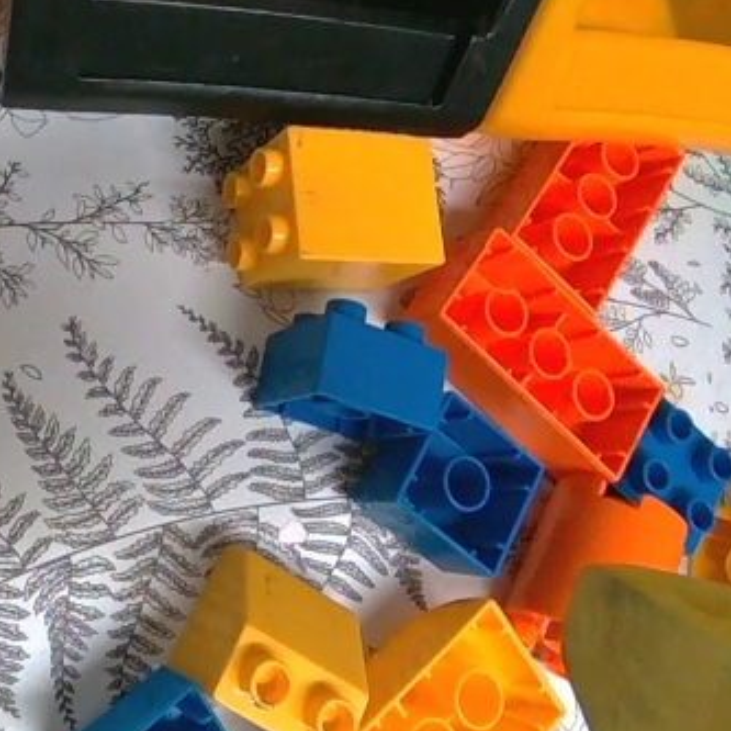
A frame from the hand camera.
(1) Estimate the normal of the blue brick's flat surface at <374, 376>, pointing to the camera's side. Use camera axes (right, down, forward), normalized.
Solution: [0.52, -0.16, -0.84]
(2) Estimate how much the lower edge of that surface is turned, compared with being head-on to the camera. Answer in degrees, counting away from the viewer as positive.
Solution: -10
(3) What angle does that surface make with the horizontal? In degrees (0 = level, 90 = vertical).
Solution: 1°
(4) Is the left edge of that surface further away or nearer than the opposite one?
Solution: Nearer
